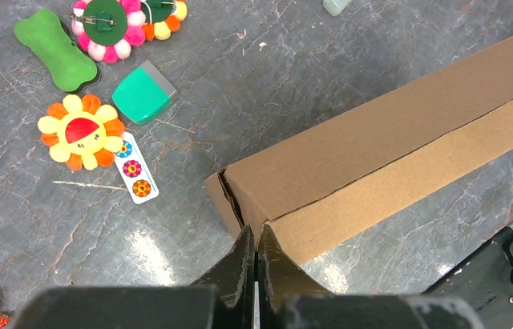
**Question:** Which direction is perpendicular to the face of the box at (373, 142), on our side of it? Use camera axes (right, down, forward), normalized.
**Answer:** (-0.25, -0.82, -0.52)

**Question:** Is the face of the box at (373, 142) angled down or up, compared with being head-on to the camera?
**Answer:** up

